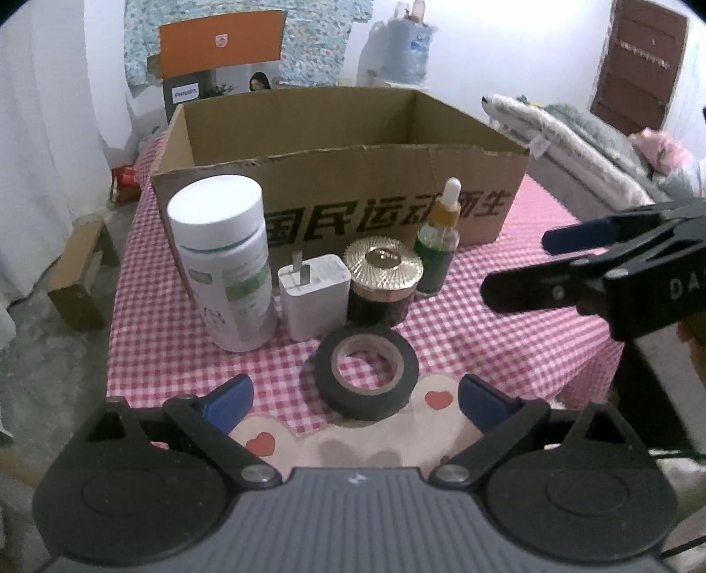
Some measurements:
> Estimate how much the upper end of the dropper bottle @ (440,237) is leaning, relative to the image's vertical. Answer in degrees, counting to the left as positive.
-10
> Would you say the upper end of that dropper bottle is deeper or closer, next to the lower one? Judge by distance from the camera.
closer
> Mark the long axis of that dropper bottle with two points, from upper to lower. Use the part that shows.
(450,176) and (428,298)
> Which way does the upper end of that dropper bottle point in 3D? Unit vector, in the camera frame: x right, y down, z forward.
(0.05, -0.85, -0.52)
